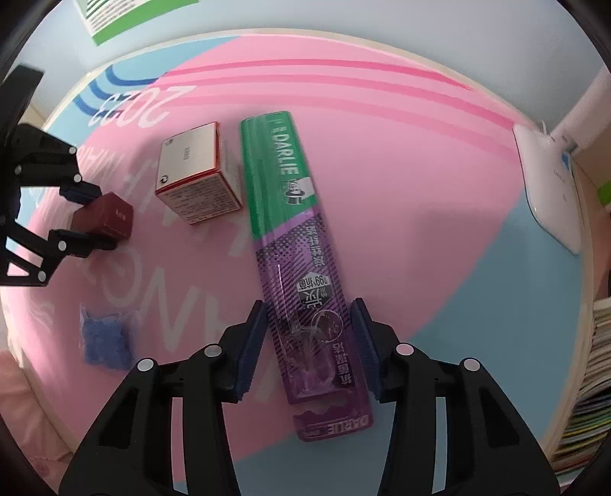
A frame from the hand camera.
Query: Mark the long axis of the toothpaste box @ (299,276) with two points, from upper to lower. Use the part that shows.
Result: (265,114) and (339,435)
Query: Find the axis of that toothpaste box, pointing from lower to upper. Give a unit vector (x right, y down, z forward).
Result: [-0.22, -0.92, 0.33]
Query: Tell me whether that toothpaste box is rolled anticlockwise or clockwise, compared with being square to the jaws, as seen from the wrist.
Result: anticlockwise
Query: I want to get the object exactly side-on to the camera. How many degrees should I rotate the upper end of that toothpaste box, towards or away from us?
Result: turn it towards us by 22°
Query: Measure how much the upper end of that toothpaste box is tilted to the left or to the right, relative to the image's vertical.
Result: left by 13°
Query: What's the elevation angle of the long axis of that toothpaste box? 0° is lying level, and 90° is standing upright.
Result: 3°
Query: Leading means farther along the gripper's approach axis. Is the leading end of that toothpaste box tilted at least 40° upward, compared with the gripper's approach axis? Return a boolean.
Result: true
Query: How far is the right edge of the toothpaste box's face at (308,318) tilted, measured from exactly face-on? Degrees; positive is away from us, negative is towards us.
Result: -4
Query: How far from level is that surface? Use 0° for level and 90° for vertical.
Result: 3°
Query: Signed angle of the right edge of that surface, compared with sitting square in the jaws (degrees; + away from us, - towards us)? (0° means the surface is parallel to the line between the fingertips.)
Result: -4
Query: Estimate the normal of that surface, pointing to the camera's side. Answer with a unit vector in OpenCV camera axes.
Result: [-0.08, -0.33, -0.94]
